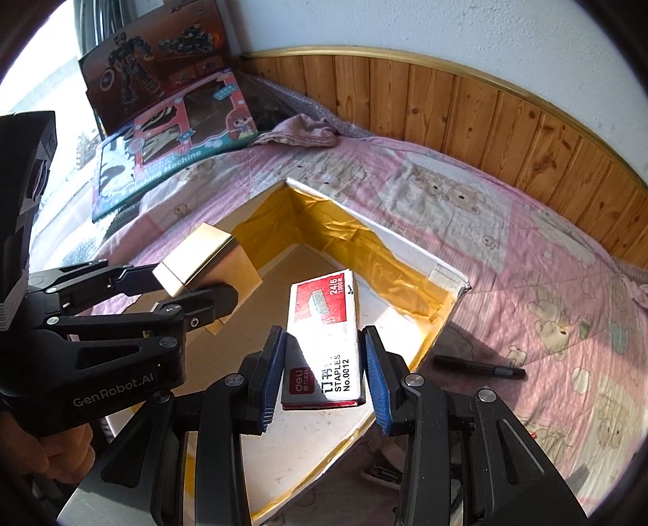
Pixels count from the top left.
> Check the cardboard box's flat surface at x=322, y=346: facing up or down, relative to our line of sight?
Up
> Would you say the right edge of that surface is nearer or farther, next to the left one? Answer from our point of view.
Nearer
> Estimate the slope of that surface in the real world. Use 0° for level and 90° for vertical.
17°
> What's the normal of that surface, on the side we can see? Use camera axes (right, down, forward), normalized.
[-0.35, -0.62, -0.70]
